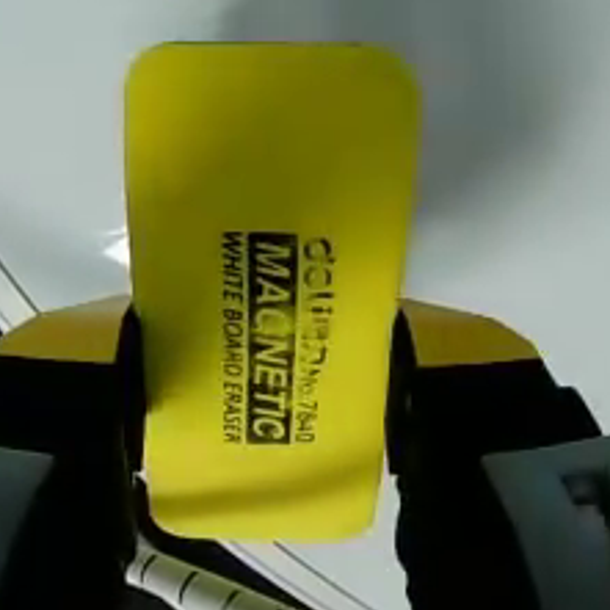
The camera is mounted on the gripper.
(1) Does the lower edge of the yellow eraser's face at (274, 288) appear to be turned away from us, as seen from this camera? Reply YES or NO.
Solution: YES
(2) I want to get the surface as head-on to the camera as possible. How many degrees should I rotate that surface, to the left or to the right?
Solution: Turn it 2° left
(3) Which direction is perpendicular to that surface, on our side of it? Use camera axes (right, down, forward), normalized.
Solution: x=0.08, y=0.39, z=-0.92
